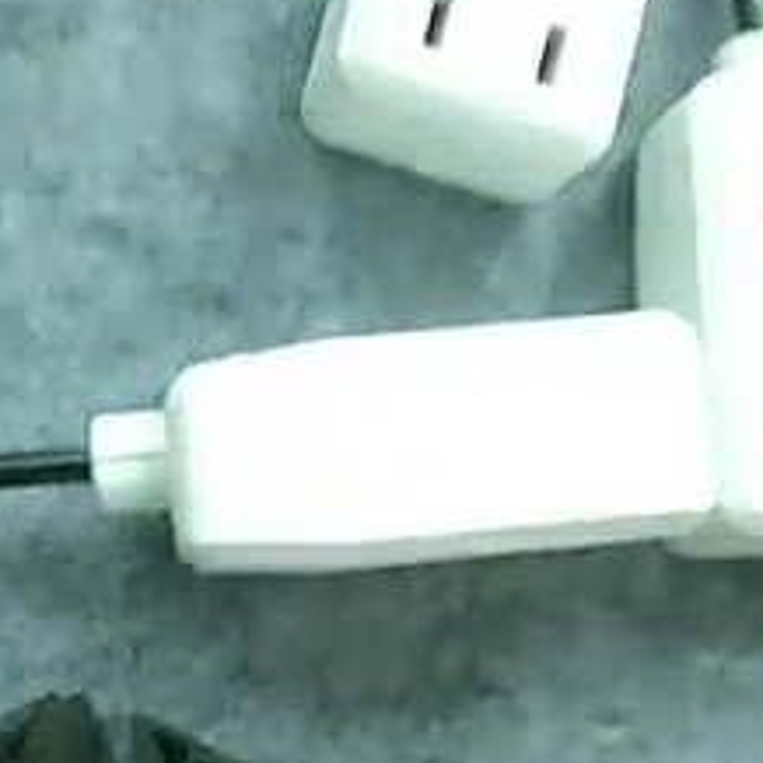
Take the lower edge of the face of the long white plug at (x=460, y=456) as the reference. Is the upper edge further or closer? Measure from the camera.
Further
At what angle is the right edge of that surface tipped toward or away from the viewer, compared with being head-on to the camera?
13° away
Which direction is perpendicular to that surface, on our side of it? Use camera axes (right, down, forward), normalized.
[0.17, -0.19, -0.97]
